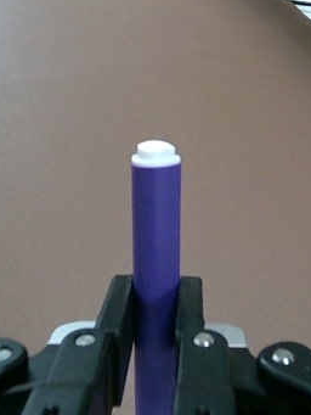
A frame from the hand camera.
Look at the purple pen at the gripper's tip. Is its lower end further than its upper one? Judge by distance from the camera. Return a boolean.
True
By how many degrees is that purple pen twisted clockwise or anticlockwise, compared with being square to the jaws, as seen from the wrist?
1 degree clockwise
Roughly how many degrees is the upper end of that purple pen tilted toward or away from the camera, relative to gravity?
31 degrees away
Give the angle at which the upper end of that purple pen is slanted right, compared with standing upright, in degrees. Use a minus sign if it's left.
-17
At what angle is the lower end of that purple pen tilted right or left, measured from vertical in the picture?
0 degrees
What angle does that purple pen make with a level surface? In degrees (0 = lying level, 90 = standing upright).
56 degrees
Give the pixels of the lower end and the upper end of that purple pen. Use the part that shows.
[157, 414] and [155, 140]
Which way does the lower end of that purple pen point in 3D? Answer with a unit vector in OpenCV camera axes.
[0.01, 0.94, 0.34]
